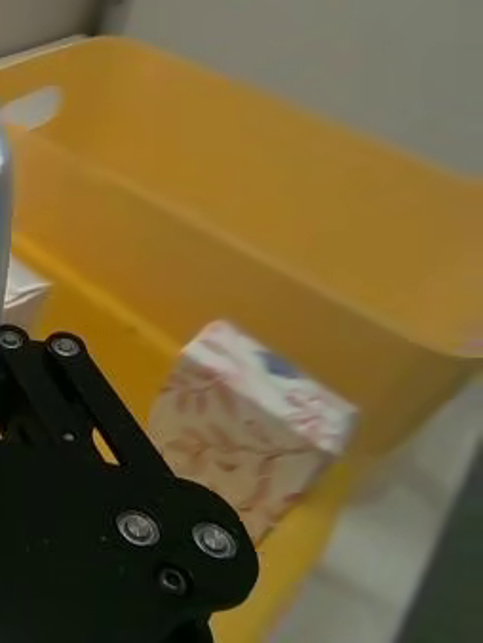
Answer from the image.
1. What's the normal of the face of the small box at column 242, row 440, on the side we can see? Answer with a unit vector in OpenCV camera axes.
x=-0.43, y=0.41, z=-0.81
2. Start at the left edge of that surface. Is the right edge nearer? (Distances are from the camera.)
Yes.
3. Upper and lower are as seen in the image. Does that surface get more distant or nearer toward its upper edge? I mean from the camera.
Nearer.
